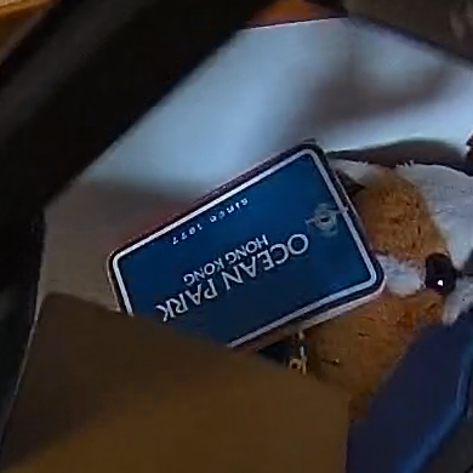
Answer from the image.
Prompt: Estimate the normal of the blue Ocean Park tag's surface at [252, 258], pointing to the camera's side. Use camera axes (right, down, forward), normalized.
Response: x=-0.27, y=-0.31, z=-0.91

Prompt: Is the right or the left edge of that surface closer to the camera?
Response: the right edge

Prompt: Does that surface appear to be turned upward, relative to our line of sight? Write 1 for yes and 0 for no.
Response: 1

